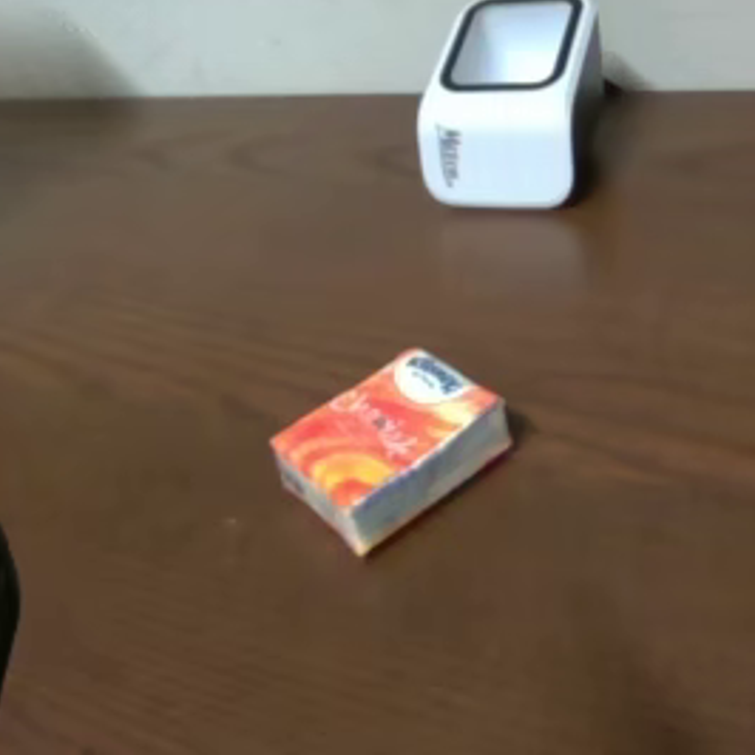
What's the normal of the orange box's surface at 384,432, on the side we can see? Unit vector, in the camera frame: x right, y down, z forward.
x=-0.21, y=-0.72, z=-0.66
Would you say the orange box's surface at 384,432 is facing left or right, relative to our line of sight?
Left.
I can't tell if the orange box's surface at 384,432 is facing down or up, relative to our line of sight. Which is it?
Up.
